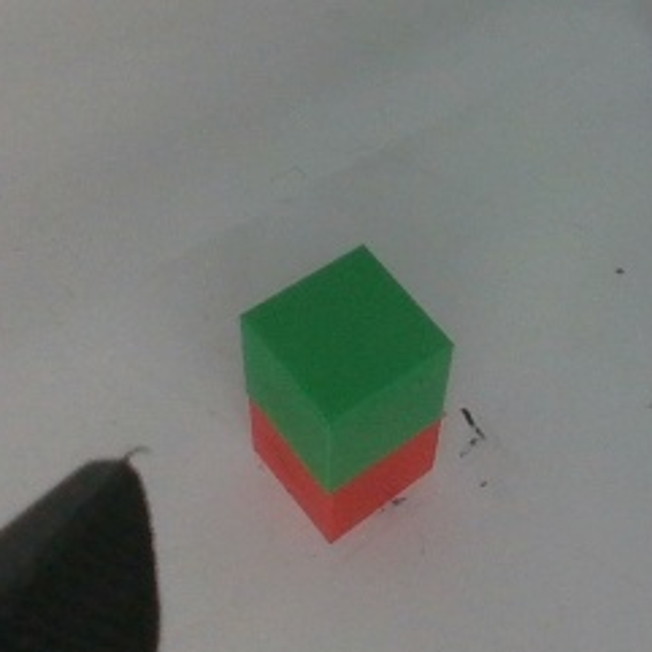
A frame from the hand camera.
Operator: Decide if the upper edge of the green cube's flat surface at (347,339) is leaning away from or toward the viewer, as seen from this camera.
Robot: away
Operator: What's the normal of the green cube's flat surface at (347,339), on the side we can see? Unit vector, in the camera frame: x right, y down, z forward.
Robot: [-0.01, -0.48, -0.88]
